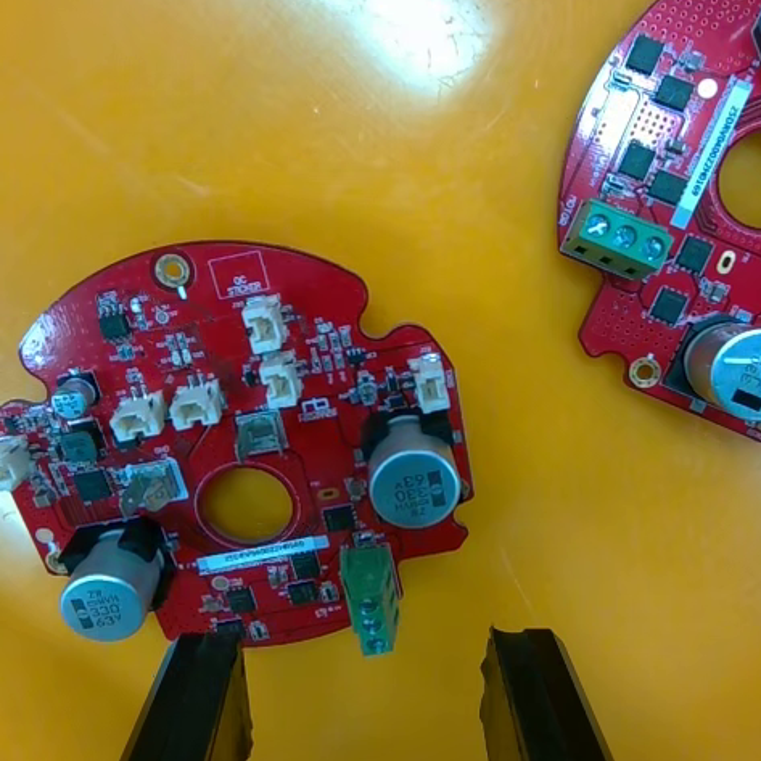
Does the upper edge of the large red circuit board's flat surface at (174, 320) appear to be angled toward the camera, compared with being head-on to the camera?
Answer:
yep
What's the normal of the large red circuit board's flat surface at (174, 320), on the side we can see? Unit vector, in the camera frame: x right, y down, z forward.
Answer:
(0.05, 0.38, -0.92)
